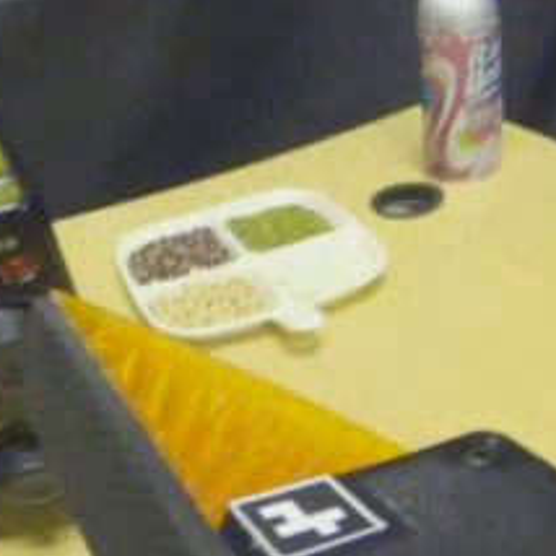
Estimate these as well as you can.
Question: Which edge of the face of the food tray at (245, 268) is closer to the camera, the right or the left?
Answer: right

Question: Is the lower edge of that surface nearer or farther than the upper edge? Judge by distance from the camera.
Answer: nearer

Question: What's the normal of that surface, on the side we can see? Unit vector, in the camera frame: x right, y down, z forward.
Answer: [-0.08, -0.82, -0.56]

